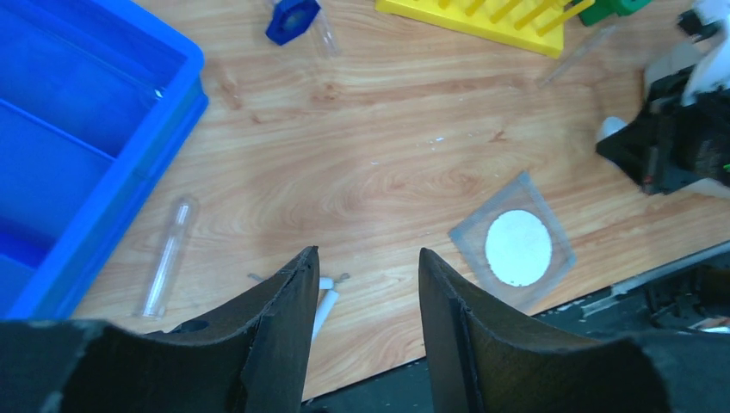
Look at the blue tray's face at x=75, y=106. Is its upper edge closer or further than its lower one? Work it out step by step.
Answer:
Normal (right, down, forward): (0.29, -0.10, -0.95)
Result: further
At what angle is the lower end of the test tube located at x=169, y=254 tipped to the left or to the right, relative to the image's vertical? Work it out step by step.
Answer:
Ends: lower x=151, y=317; upper x=187, y=196
Result: 17° to the left
